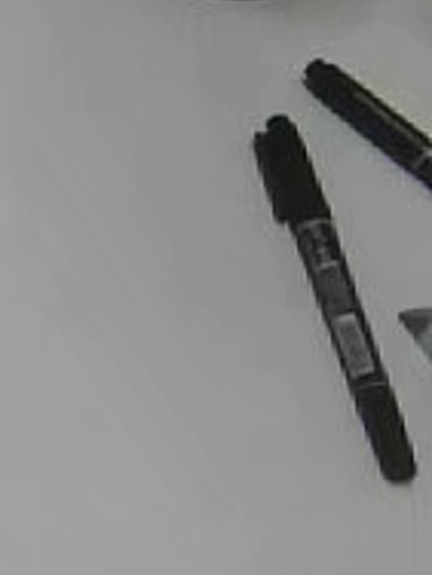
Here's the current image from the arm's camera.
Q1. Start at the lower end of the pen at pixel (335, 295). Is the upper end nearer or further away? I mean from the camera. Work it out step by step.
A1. Ends: upper (268, 119); lower (405, 481)
Axis, lower to upper (right, down, forward): [-0.21, -0.77, 0.60]
Result: Further away.

